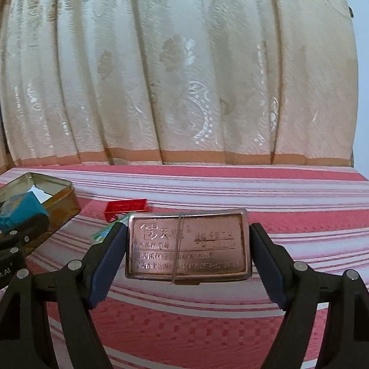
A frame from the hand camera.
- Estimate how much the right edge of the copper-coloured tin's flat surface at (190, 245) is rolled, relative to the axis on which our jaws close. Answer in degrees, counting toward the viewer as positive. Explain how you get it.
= Normal (right, down, forward): (-0.15, -0.53, -0.84)
Line between the fingertips: (1.00, 0.00, -0.01)
Result: 8
